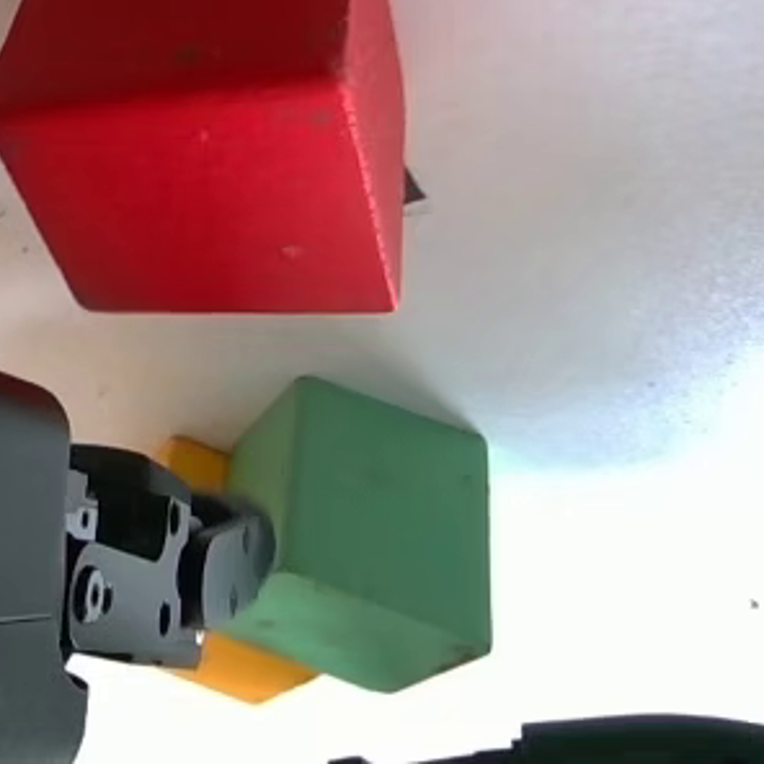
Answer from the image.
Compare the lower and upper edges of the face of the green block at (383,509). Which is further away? upper
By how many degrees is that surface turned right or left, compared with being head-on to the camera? 32° right
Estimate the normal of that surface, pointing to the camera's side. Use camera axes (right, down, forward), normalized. [0.50, -0.41, -0.76]
